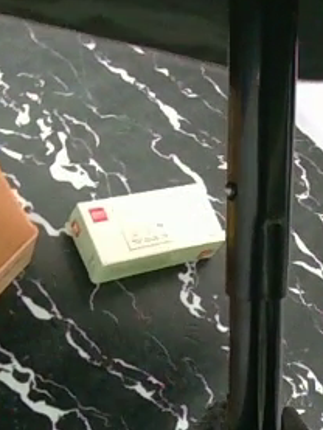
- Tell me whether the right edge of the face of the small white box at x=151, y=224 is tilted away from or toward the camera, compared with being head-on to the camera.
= away from the camera
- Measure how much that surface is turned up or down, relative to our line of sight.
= up by 30 degrees
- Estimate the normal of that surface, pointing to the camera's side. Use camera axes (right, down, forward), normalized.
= [0.30, -0.49, -0.82]
